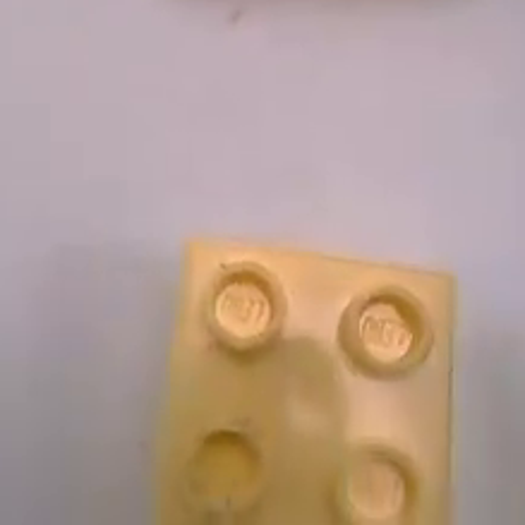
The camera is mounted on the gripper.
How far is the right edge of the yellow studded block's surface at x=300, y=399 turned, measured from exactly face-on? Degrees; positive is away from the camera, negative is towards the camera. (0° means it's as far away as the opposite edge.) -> 6
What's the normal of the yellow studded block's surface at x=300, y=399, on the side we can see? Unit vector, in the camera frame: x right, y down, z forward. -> [0.07, -0.12, -0.99]
